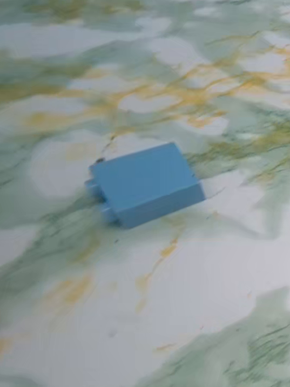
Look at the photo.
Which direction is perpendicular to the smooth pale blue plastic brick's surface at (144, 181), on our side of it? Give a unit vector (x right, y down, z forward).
x=-0.26, y=-0.57, z=-0.78
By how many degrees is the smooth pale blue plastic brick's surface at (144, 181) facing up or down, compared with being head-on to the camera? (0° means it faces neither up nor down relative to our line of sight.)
up by 37 degrees
